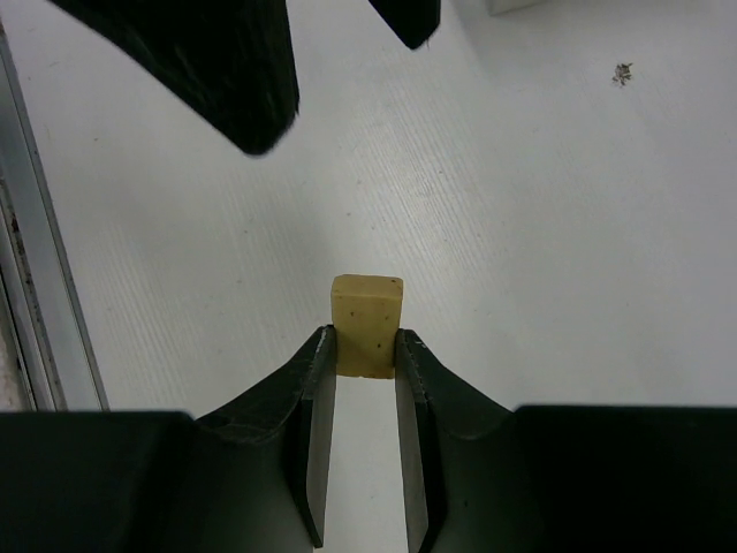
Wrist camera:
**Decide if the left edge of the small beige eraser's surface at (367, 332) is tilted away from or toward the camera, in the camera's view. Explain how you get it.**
Normal (right, down, forward): [-0.12, 0.54, -0.83]
Result: Away

